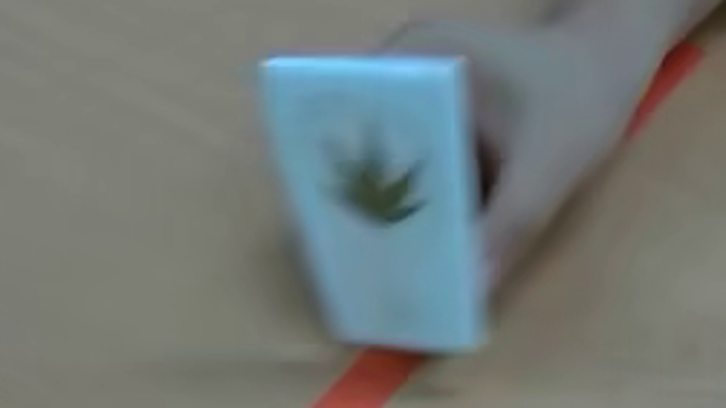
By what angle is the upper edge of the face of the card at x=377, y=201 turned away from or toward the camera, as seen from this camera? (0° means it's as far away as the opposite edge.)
30° toward
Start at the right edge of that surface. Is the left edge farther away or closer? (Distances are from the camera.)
Farther away
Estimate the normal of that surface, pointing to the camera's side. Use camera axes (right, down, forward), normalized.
[-0.29, 0.48, -0.83]
